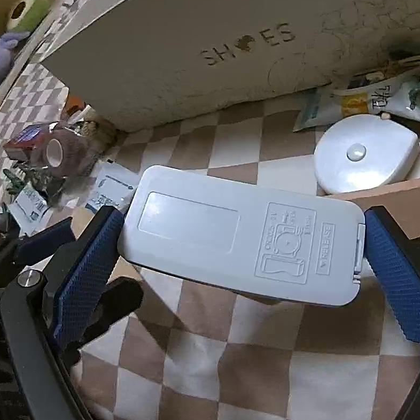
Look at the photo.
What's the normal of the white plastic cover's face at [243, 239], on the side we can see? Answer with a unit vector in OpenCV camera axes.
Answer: [-0.09, -0.34, -0.94]
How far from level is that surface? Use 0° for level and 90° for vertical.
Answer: 31°
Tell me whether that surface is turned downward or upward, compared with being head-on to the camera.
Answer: upward
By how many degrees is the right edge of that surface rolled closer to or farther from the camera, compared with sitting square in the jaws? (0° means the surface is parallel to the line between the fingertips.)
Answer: 0°
